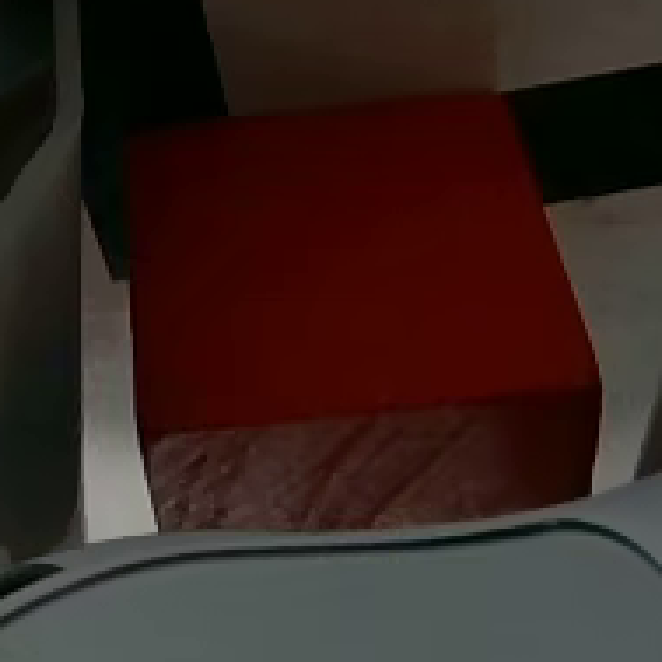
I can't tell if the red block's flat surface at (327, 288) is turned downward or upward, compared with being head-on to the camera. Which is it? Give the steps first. Normal (right, down, forward): (-0.01, -0.67, -0.75)
Result: Up
